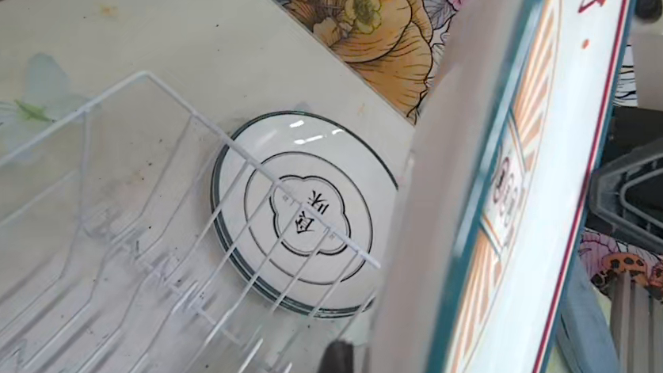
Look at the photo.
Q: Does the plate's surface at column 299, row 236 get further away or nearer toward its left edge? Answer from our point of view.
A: Nearer.
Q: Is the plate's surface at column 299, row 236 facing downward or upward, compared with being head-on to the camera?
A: Up.
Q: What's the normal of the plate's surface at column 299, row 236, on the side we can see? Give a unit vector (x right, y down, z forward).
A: x=0.41, y=-0.53, z=-0.74
